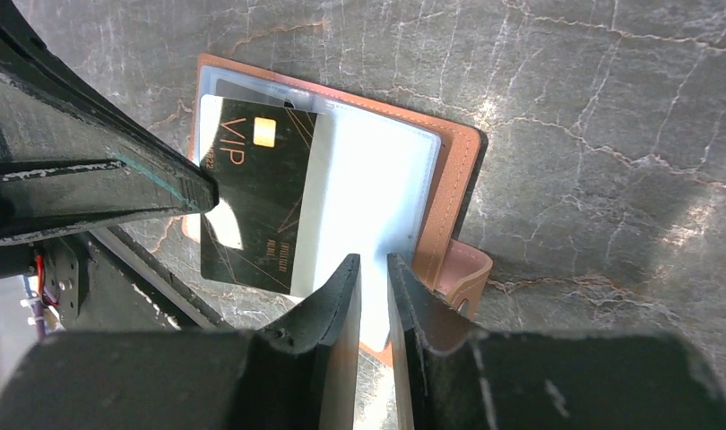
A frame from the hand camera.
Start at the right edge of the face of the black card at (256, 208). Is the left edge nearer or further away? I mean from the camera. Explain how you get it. Normal (right, down, forward): x=-0.21, y=0.31, z=-0.93
Result: further away
